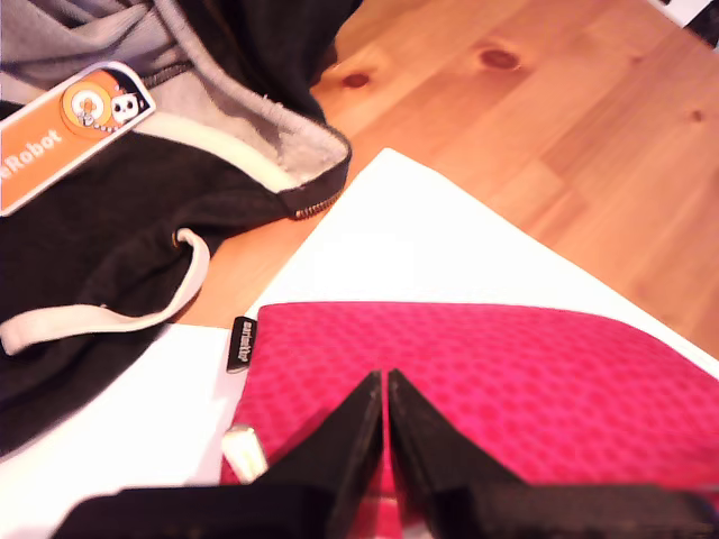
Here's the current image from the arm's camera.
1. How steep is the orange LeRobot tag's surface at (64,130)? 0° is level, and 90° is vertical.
58 deg.
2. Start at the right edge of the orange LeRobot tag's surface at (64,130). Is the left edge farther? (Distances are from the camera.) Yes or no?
No.
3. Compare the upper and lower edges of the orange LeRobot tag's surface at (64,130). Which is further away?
Lower.
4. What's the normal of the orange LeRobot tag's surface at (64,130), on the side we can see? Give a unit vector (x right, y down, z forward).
[0.69, 0.37, -0.63]
